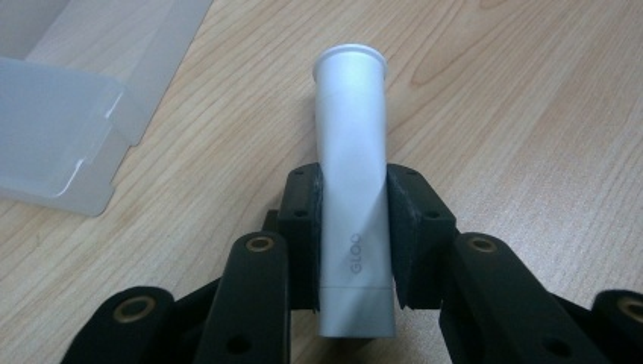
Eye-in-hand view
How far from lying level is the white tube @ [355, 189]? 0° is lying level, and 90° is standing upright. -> 8 degrees
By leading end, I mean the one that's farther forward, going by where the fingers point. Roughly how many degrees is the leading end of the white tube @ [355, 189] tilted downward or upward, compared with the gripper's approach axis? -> 57 degrees up
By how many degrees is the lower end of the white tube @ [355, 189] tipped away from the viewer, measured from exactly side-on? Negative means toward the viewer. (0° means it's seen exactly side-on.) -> -17
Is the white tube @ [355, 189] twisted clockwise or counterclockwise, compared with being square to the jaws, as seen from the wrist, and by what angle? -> 0 degrees
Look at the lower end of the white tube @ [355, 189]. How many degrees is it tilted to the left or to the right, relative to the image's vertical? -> 2 degrees right
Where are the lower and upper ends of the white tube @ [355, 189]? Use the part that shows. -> [359, 337] and [350, 44]
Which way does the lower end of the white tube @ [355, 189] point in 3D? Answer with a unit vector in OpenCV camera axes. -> [0.00, 0.96, -0.26]
